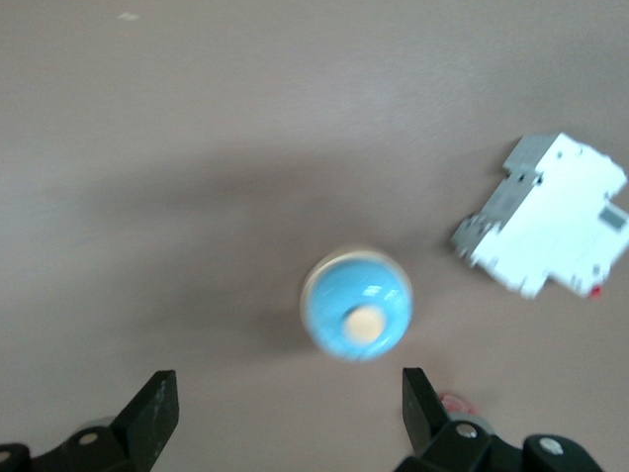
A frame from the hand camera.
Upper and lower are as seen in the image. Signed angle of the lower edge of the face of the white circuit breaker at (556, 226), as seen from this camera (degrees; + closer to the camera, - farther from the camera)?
-14

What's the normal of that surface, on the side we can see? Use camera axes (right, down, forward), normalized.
[-0.02, 0.23, -0.97]

